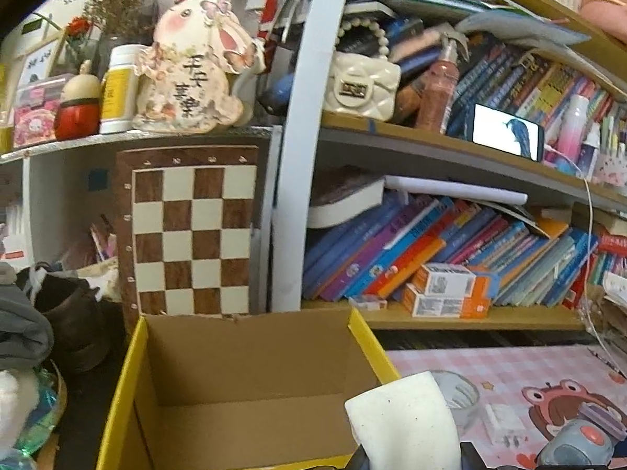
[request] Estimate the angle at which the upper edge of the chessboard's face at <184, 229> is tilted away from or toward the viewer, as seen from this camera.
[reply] 13 degrees toward
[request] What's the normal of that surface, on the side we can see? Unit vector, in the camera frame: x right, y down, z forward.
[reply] x=0.17, y=0.25, z=-0.95
